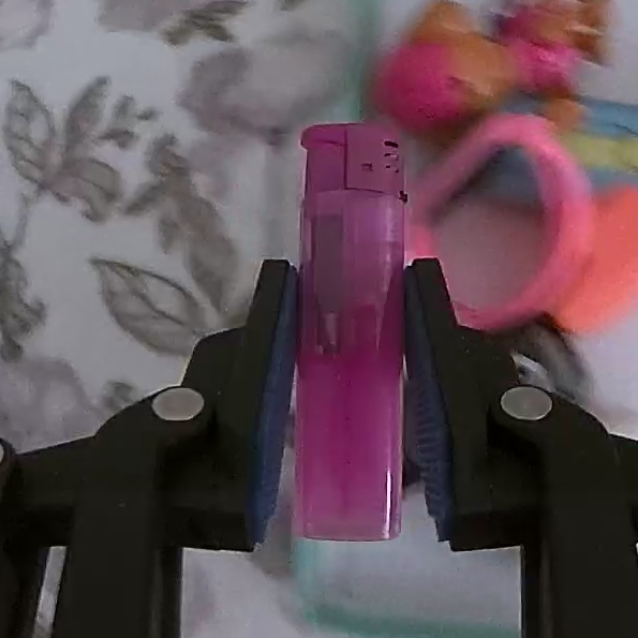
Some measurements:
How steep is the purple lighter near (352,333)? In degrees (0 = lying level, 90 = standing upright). 7°
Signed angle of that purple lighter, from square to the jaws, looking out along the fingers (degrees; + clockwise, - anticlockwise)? 2
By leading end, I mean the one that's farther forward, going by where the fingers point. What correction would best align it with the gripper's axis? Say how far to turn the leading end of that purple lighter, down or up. turn it down by 58°
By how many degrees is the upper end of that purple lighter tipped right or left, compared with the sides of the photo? right by 2°
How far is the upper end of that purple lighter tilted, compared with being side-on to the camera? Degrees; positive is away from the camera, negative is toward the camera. -3
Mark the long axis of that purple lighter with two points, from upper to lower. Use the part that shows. (358,123) and (344,541)
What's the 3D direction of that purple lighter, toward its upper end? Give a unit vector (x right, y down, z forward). [0.04, -1.00, -0.03]
